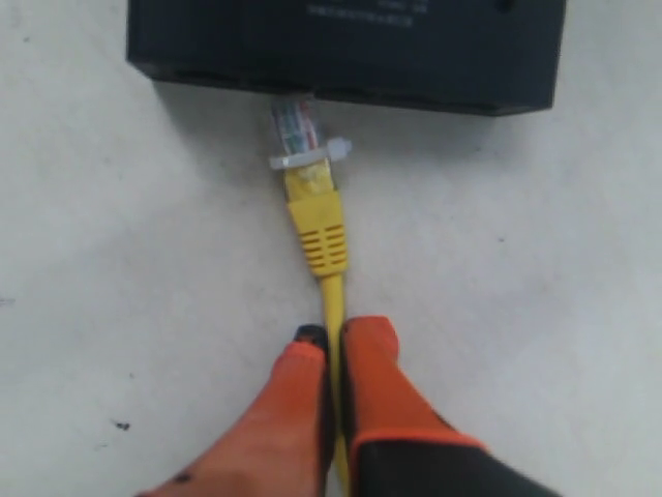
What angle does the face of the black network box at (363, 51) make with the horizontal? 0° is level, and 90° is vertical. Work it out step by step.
Normal (right, down, forward): [0.16, 0.21, -0.96]
Up: [0.15, 0.16, -0.98]
Result: 3 deg
